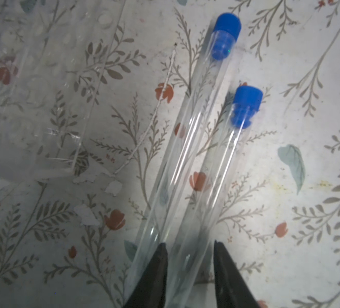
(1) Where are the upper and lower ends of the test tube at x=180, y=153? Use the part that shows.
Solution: x=228, y=12 and x=131, y=298
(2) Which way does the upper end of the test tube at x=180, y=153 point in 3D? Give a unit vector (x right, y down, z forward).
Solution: x=0.34, y=-0.94, z=-0.01
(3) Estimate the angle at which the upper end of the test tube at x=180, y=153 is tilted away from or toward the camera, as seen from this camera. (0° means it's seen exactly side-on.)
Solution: 1° away from the camera
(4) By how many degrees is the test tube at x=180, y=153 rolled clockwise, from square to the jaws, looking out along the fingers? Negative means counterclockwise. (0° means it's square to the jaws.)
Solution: 22
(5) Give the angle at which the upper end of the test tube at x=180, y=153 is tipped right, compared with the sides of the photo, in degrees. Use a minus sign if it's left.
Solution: 19
